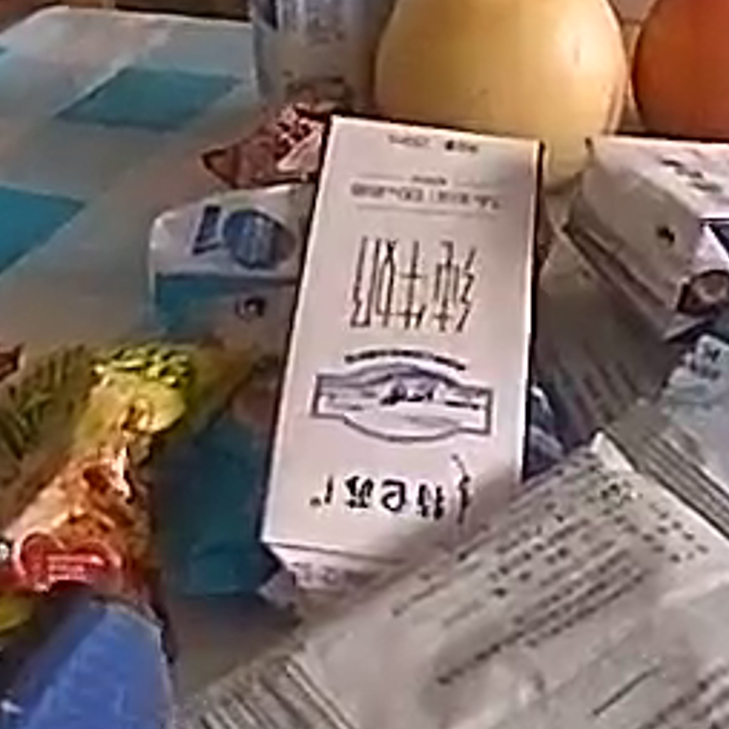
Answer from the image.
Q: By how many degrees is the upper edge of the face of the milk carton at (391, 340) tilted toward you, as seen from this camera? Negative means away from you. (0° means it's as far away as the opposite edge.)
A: -43
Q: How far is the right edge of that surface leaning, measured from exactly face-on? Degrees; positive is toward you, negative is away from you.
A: 1
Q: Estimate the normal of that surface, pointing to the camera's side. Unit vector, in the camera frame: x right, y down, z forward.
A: (-0.03, -0.67, -0.75)
